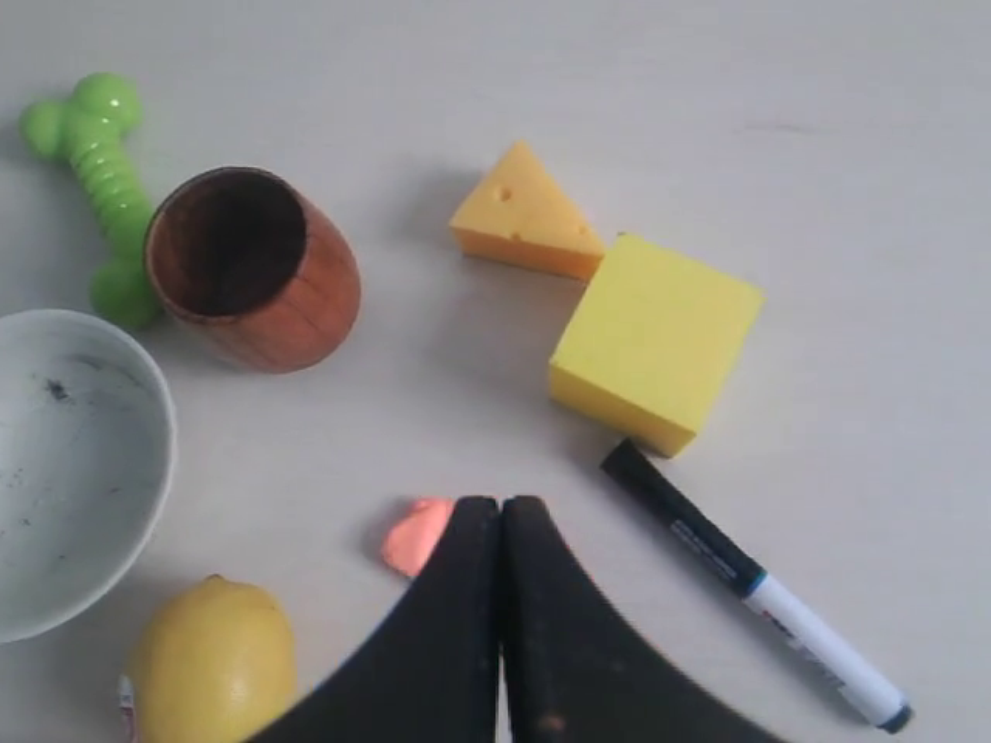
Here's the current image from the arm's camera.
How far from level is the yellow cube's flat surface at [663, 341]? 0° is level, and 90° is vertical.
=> 1°
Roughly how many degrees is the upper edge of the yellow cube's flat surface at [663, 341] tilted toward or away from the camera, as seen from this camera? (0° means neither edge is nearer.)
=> away from the camera by 18°
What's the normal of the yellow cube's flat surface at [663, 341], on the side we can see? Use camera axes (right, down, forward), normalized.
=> [-0.08, -0.27, -0.96]
